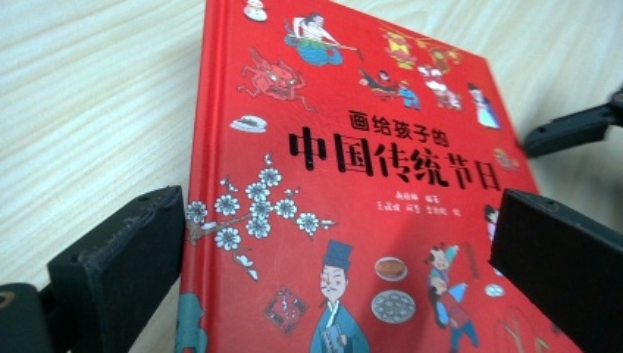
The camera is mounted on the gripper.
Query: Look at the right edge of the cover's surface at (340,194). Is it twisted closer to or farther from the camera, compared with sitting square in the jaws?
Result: farther from the camera
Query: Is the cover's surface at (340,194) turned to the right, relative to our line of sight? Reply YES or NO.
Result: YES
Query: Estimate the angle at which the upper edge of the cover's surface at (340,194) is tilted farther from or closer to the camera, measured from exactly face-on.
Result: farther from the camera by 24°
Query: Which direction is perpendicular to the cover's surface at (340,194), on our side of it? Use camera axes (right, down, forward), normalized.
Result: (0.36, -0.41, -0.84)
